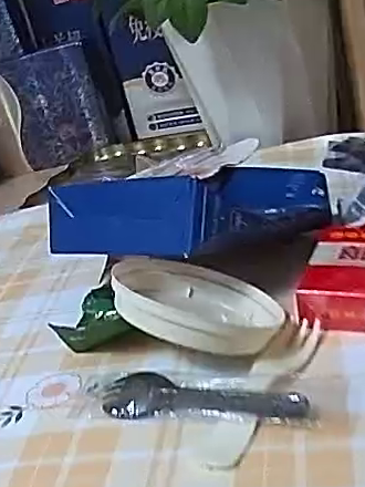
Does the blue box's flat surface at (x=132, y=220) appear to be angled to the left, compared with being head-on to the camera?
Yes.
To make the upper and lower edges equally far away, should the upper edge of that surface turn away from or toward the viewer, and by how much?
Turn it 7 deg toward the viewer.
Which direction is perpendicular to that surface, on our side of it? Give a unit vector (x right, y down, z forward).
x=-0.62, y=-0.07, z=-0.78
